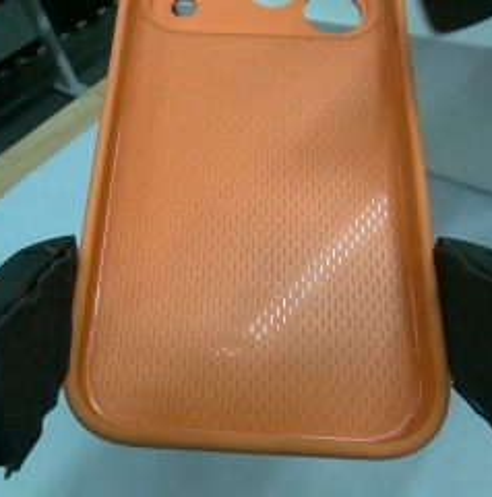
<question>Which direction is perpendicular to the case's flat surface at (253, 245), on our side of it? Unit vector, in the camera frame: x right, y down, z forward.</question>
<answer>x=0.04, y=-0.32, z=-0.95</answer>
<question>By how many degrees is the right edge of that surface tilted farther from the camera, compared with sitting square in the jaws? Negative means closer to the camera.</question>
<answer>-2</answer>
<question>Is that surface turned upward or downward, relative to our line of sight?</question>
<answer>up</answer>
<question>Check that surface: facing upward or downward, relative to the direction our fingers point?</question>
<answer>up</answer>
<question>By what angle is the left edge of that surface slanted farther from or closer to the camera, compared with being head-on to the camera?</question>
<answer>closer by 3°</answer>
